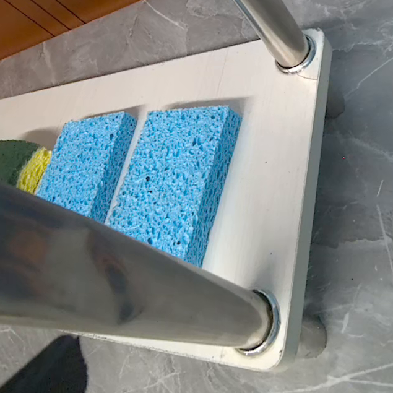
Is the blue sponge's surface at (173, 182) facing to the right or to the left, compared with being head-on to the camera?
left

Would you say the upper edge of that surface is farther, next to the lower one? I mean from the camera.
yes

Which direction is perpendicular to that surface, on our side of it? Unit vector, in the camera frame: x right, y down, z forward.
[-0.62, -0.34, -0.70]

